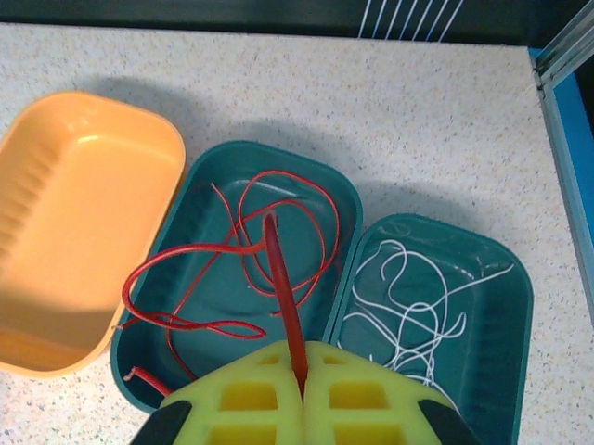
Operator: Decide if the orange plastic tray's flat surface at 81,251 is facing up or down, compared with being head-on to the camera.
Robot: up
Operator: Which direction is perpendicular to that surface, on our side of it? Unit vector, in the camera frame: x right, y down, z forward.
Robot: [0.08, -0.29, -0.95]
